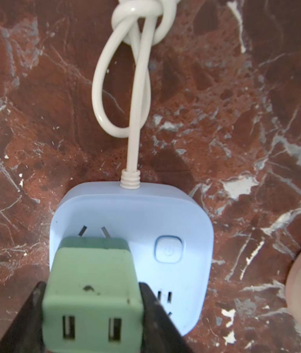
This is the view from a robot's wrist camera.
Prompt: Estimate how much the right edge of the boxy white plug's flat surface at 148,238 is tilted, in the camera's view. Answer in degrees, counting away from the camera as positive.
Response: 13

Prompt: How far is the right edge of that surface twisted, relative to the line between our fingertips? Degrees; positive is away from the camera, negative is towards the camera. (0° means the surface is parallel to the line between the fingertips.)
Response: -4

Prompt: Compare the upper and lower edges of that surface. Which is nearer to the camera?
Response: upper

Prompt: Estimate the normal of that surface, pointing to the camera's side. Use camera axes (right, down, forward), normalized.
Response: x=0.22, y=0.21, z=-0.95

